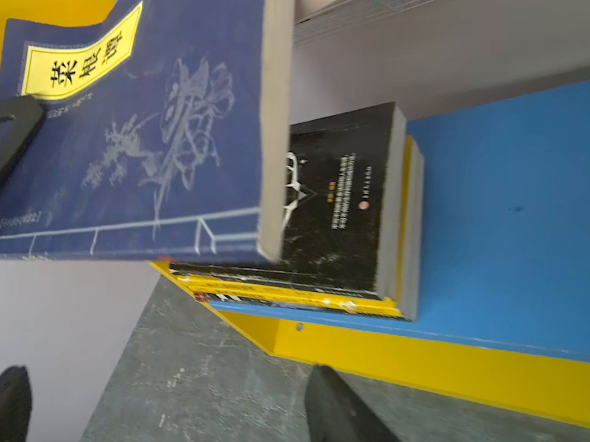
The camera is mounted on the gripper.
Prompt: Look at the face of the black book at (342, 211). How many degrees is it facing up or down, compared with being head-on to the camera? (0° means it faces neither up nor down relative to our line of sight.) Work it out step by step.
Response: Normal (right, down, forward): (-0.52, -0.41, -0.75)
Result: 28 deg up

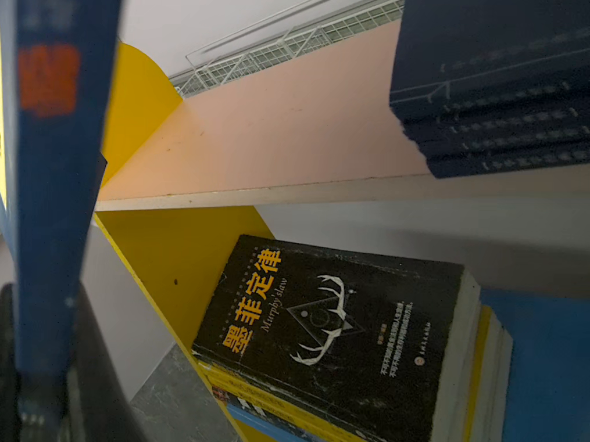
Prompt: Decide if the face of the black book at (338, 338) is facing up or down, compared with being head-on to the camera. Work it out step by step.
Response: Normal (right, down, forward): (-0.46, -0.63, -0.62)
Result: Up

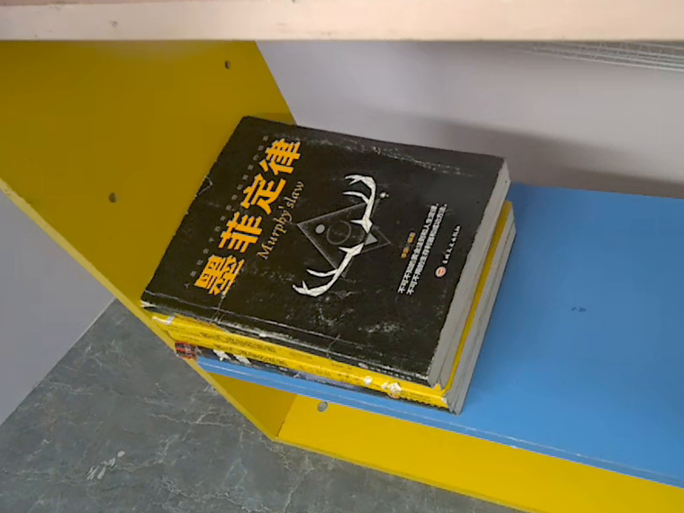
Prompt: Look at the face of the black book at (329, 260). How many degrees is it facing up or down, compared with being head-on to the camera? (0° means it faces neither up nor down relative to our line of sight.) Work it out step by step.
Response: Normal (right, down, forward): (-0.38, -0.52, -0.76)
Result: 34 deg up

